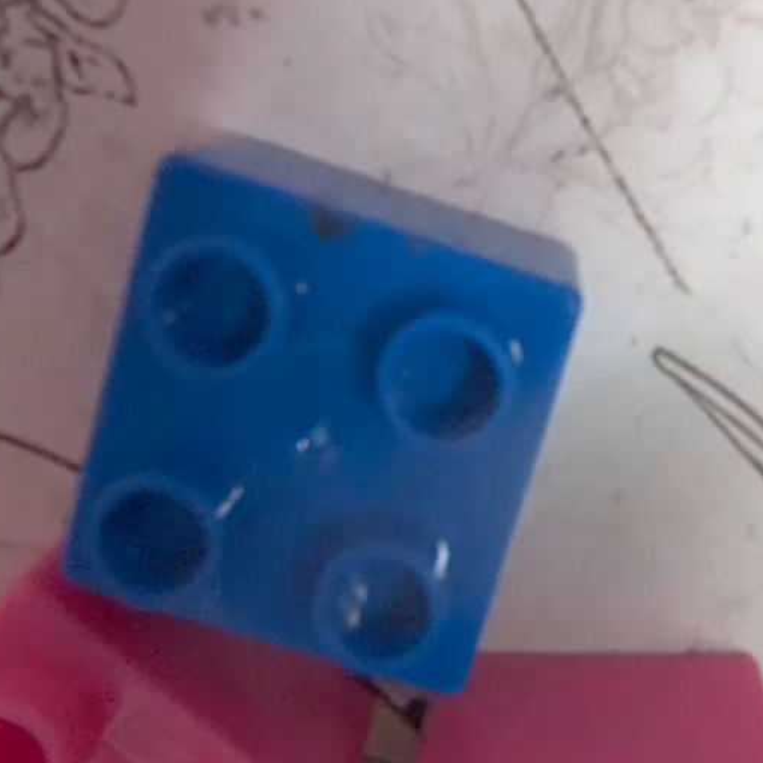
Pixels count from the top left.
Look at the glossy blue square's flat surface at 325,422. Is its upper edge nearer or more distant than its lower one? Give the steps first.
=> Normal (right, down, forward): (-0.14, 0.25, -0.96)
Result: nearer
